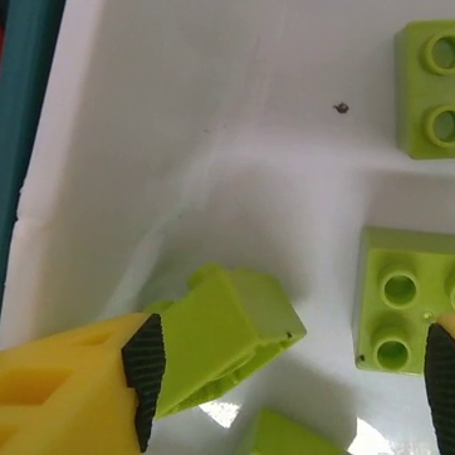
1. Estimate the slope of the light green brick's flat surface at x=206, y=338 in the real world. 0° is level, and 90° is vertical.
33°
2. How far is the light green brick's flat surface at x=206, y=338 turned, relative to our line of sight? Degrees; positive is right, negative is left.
-29
